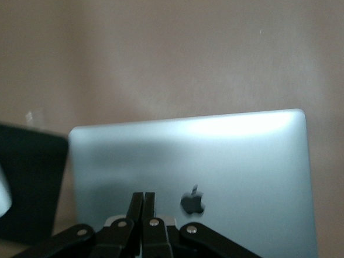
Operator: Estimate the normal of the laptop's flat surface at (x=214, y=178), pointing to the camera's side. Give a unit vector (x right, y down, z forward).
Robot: x=0.02, y=0.04, z=-1.00
